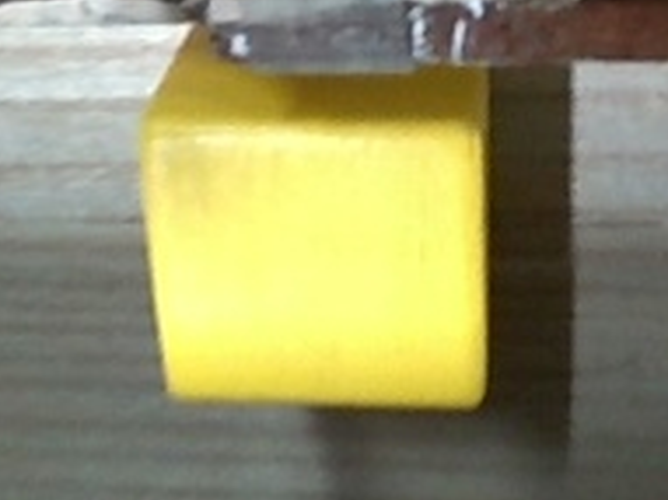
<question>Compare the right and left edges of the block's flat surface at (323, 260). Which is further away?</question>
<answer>The left edge.</answer>
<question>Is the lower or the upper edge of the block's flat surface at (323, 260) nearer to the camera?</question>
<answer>The upper edge.</answer>
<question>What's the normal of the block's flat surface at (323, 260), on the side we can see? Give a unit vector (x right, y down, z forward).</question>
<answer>x=-0.13, y=0.52, z=-0.85</answer>
